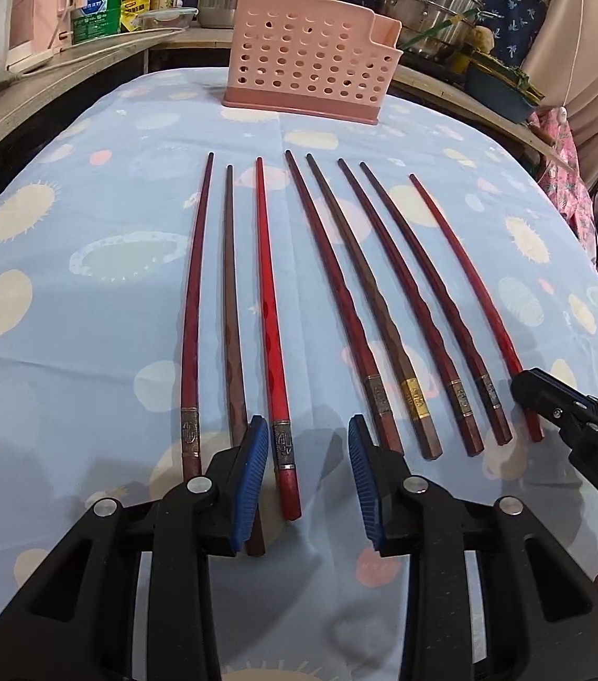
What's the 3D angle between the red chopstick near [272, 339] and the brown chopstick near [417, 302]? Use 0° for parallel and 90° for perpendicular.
6°.
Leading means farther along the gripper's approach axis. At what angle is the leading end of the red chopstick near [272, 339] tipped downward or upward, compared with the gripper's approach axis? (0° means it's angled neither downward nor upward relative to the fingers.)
Up by 47°.
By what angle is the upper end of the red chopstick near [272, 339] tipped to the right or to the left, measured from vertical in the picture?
Left by 5°.
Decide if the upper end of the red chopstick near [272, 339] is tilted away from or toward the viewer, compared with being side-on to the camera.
Away.
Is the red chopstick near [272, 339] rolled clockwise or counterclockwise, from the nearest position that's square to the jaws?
CCW.
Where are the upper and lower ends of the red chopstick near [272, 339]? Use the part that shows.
[259, 158] and [292, 520]
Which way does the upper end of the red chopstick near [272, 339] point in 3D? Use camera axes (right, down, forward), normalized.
x=-0.12, y=-0.88, z=0.47
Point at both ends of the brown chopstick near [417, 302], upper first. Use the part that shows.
[339, 159] and [476, 454]
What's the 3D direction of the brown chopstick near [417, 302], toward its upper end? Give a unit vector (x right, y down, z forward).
x=-0.22, y=-0.87, z=0.45
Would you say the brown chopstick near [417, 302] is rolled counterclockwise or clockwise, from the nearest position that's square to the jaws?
CCW.
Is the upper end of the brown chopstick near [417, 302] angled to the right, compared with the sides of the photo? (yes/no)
No.
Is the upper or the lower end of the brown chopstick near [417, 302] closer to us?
Lower.
